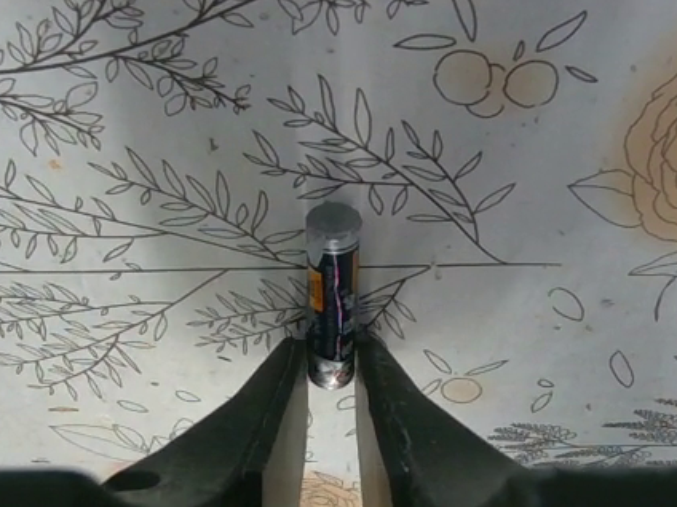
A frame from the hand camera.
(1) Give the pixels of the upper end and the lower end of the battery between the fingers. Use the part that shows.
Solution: (334,203) and (329,388)
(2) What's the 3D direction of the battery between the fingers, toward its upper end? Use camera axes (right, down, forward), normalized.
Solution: (0.03, -0.80, -0.60)
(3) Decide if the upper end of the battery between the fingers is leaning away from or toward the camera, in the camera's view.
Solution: toward the camera
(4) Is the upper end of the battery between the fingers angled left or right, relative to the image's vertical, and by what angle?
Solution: 2 degrees right
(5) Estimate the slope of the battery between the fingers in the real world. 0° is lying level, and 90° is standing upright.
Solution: 4 degrees
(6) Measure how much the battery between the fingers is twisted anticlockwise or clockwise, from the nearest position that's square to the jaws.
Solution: 2 degrees clockwise
